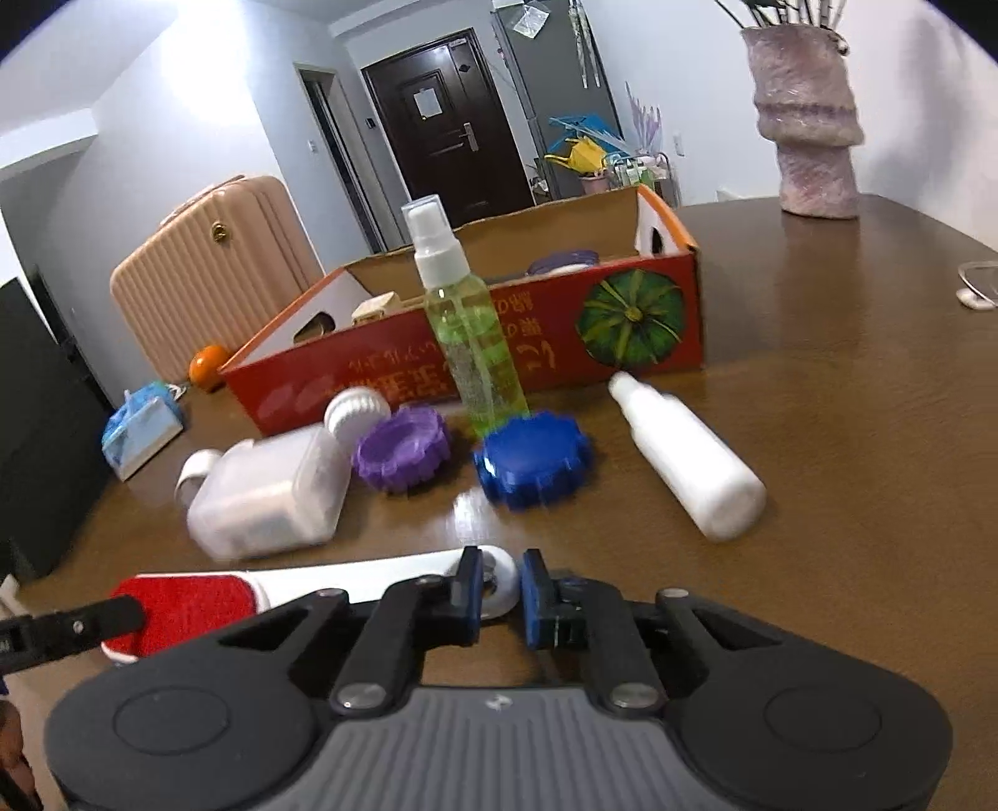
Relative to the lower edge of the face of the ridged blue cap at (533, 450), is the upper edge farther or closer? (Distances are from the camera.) Farther
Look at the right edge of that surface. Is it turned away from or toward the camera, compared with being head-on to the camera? Toward
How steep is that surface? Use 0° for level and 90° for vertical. 2°
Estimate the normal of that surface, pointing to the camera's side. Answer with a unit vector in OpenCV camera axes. [-0.26, -0.80, -0.53]
